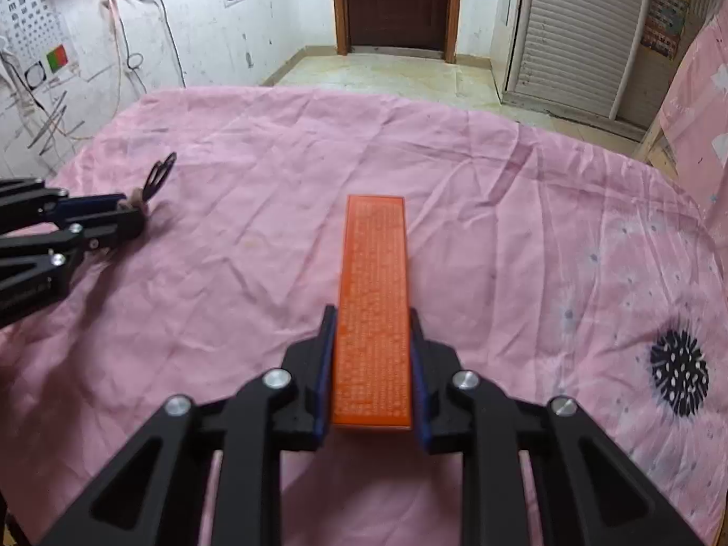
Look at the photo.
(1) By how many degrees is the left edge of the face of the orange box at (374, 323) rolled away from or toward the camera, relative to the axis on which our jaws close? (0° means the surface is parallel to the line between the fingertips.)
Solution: Away by 1°.
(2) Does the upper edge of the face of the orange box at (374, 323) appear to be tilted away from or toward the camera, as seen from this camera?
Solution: Away.
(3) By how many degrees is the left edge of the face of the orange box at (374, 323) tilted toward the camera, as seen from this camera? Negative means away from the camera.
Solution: 0
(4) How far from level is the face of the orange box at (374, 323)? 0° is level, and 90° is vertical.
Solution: 2°.
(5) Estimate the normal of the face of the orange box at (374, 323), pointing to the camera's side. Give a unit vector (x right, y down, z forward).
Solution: (-0.02, -0.50, -0.86)
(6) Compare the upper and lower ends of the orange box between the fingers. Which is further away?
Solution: Upper.
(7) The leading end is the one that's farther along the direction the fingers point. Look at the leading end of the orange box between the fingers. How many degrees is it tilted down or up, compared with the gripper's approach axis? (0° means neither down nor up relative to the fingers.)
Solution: Up by 39°.
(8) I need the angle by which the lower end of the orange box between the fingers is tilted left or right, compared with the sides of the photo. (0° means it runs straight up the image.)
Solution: Left by 1°.
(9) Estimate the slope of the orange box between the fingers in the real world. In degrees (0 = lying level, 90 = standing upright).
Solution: 2°.
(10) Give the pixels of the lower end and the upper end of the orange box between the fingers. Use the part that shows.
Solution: (371, 429) and (375, 195)
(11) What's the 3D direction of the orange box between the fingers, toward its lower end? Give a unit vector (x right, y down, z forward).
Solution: (-0.03, 0.86, -0.50)
